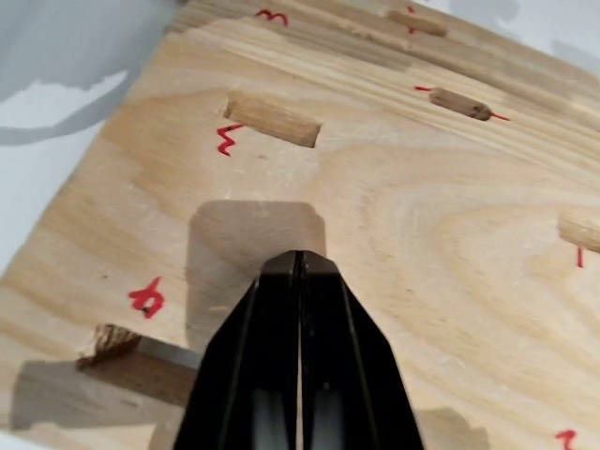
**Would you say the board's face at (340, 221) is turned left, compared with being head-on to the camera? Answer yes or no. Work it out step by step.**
Normal (right, down, forward): [0.12, -0.37, -0.92]
Result: No.

